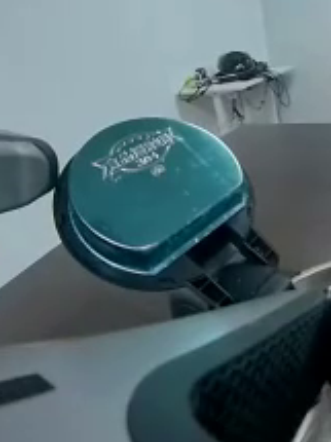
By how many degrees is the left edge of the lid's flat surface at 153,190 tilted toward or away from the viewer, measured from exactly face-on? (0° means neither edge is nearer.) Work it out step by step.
Normal (right, down, forward): [0.03, -0.52, -0.86]
Result: toward the viewer by 1 degree
